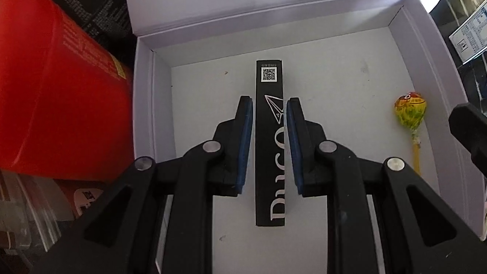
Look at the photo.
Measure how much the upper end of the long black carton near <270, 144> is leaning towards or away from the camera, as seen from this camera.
away by 4 degrees
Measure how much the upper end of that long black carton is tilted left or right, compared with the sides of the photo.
right by 1 degree
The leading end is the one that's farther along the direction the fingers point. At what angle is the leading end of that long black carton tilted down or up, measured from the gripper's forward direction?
up by 46 degrees
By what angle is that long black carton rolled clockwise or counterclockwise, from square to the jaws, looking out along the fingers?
clockwise by 2 degrees
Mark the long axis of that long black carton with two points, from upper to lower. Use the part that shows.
<271, 59> and <268, 226>
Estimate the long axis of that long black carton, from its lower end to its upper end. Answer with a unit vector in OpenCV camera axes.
x=0.05, y=-0.99, z=0.09
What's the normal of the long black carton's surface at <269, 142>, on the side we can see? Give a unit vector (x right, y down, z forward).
x=-0.06, y=-0.09, z=-0.99
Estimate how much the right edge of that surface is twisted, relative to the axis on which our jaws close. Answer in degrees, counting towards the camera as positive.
-1
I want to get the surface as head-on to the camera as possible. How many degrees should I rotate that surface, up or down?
turn it down by 4 degrees
